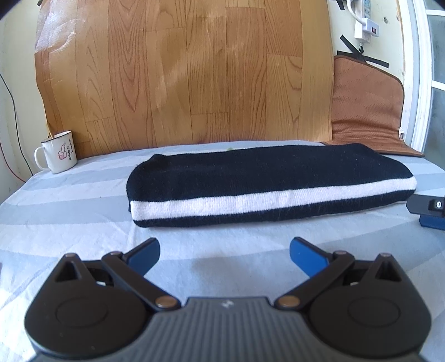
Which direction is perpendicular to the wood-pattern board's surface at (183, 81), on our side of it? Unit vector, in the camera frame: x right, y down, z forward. (0.13, 0.46, -0.88)
